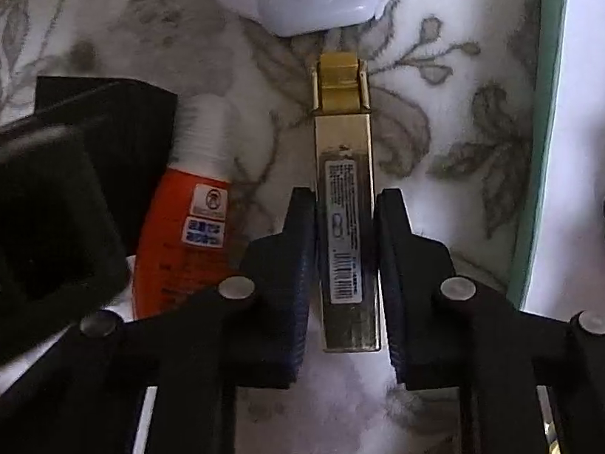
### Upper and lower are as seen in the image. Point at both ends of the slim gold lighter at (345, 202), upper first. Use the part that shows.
(341, 52) and (350, 352)

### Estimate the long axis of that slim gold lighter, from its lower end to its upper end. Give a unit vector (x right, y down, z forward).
[-0.03, -0.99, -0.14]

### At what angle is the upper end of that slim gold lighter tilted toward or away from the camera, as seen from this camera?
6° toward the camera

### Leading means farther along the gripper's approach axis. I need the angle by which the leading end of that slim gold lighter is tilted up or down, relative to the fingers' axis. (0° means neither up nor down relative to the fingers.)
65° up

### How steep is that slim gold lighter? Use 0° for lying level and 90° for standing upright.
3°

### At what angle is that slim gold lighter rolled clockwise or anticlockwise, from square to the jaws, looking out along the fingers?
2° anticlockwise

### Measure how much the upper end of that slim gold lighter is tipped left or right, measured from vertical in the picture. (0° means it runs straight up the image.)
2° left

